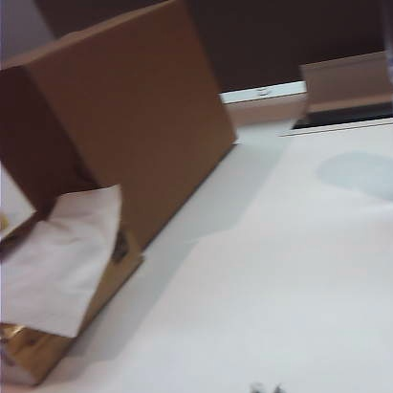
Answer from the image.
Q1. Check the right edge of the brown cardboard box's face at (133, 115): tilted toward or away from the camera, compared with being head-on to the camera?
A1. away

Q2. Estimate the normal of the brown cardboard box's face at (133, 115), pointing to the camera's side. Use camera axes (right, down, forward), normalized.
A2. x=0.82, y=-0.06, z=-0.57

